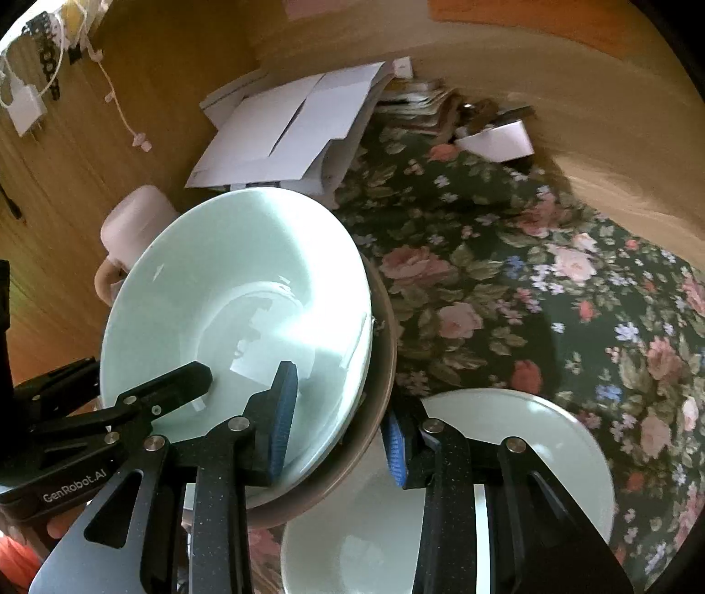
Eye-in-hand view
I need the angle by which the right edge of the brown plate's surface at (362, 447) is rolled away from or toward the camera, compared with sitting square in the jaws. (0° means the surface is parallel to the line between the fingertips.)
9° toward.
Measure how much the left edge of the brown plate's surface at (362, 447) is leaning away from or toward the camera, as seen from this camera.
3° away.
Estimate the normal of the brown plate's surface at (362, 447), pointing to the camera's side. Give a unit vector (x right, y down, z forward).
(-0.09, -0.49, -0.87)
